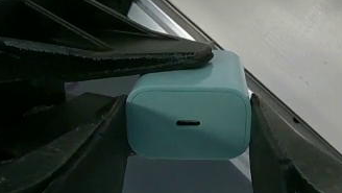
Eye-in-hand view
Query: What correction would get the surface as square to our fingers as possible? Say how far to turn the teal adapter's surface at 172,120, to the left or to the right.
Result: turn it 5° to the right
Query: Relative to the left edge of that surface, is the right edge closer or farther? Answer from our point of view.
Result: closer
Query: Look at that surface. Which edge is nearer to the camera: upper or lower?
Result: the upper edge
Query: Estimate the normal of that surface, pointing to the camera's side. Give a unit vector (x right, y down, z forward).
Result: [-0.15, 0.40, -0.90]
